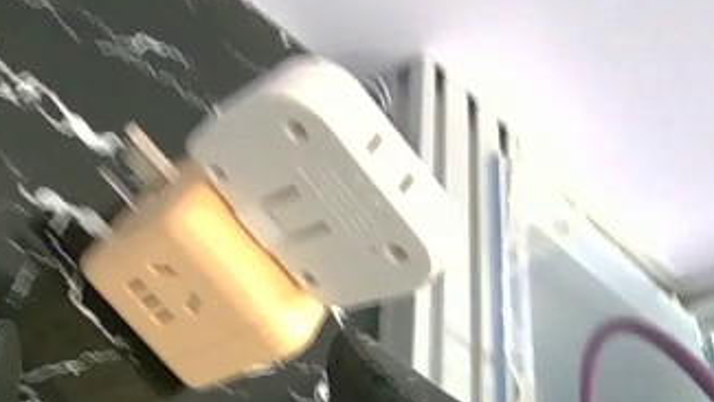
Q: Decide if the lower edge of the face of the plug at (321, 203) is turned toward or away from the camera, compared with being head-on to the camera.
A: away from the camera
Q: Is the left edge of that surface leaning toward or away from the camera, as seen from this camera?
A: away from the camera
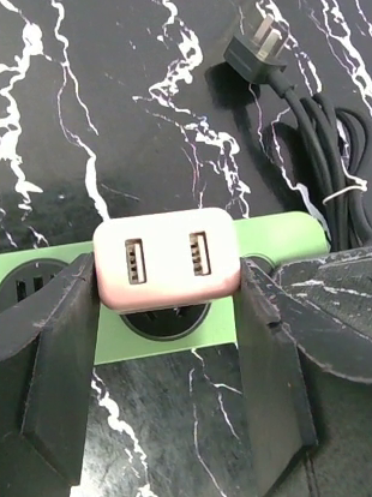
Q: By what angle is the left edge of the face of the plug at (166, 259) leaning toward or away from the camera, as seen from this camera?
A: away from the camera by 4 deg
